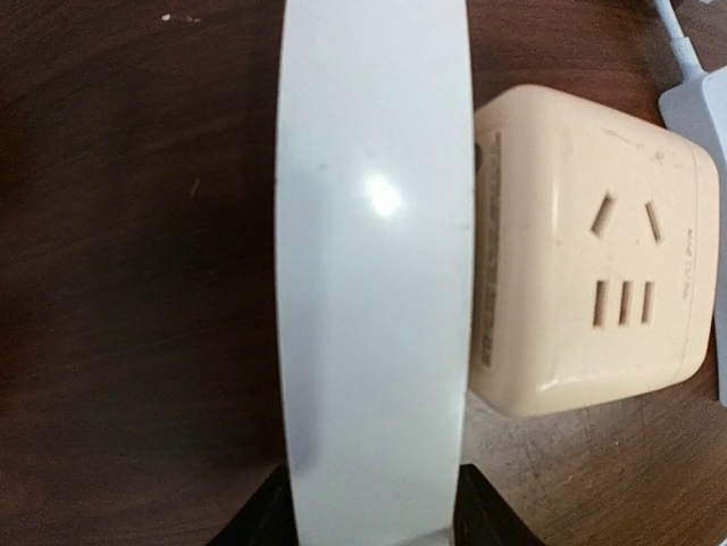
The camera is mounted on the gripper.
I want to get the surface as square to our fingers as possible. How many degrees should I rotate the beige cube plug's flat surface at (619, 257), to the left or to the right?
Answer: Turn it 8° left
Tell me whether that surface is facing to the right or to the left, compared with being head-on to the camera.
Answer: Right
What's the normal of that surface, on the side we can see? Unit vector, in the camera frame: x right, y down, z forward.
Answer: [0.09, 0.07, -0.99]
